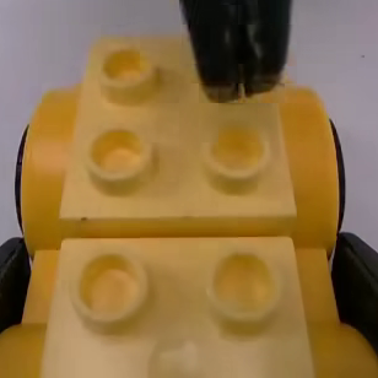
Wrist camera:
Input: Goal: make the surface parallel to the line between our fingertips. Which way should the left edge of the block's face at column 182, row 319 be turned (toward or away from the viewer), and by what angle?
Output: Turn it 1° toward the viewer
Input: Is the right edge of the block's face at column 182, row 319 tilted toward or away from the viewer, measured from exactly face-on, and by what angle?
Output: 2° toward the viewer
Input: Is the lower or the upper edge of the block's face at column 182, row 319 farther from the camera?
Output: The upper edge
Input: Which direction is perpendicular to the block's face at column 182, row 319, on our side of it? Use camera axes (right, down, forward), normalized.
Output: x=-0.02, y=-0.41, z=-0.91
